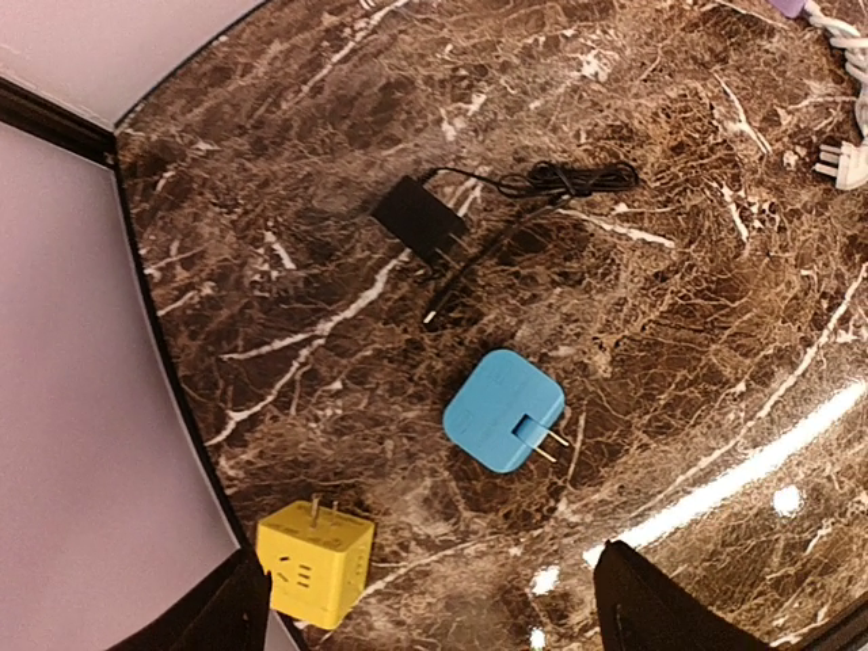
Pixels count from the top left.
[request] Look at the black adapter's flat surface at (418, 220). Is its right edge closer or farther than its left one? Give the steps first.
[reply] Normal (right, down, forward): [-0.21, -0.07, -0.98]
Result: closer
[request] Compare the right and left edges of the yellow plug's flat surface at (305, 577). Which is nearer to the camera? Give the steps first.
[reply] Normal (right, down, forward): [-0.20, -0.08, -0.98]
Result: right
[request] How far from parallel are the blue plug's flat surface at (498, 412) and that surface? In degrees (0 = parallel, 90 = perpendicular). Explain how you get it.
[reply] Normal (right, down, forward): [-0.19, -0.06, -0.98]
Other normal: [-0.20, -0.08, -0.98]
Result: 2 deg
